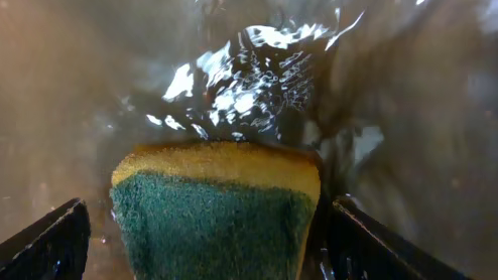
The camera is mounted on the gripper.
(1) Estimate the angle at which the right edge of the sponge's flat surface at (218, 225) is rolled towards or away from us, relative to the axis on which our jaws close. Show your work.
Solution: Normal (right, down, forward): x=-0.01, y=0.23, z=-0.97
Line between the fingertips: x=0.99, y=0.00, z=0.12
Result: towards by 7°
